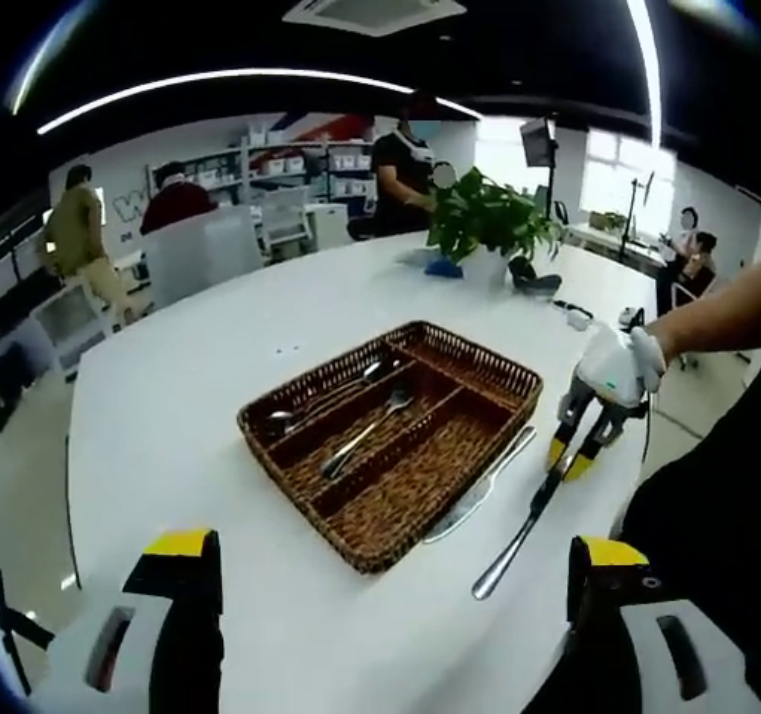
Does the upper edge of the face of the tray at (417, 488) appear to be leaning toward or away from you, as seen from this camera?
away
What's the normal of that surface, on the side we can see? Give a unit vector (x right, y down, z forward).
(0.00, -0.83, -0.56)
